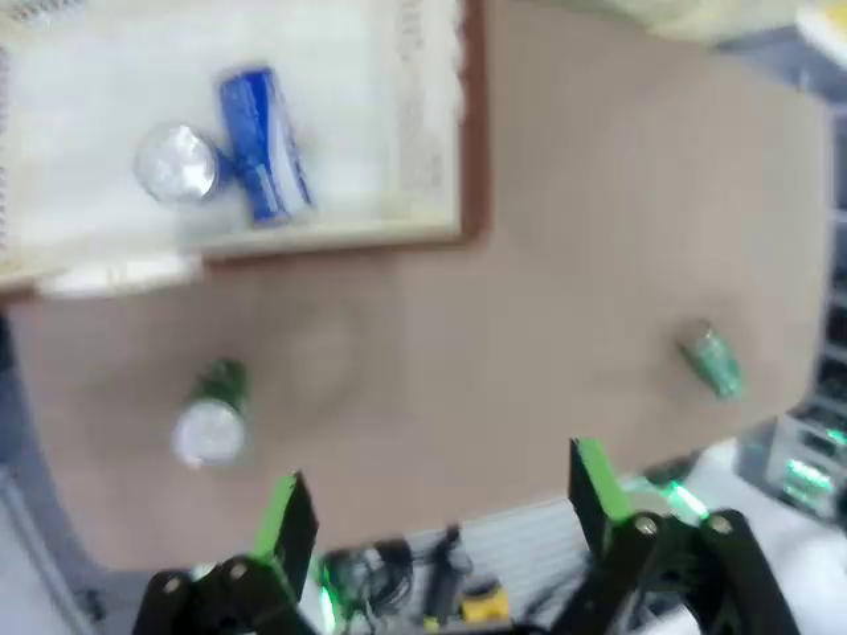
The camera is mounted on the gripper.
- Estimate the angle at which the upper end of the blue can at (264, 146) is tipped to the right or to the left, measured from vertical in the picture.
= to the left by 13 degrees
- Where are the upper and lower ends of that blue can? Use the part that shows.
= (247, 70) and (282, 221)
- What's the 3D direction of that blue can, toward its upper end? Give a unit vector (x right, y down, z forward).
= [-0.23, -0.94, -0.24]
